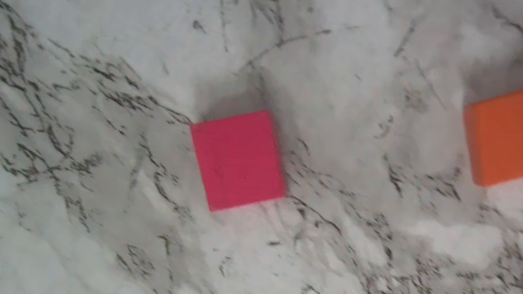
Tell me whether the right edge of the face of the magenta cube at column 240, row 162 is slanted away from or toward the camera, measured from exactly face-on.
toward
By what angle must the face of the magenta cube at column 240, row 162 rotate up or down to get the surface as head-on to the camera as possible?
turn it up by 3 degrees
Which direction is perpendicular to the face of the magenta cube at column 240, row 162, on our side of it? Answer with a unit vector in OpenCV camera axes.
[-0.13, 0.02, -0.99]
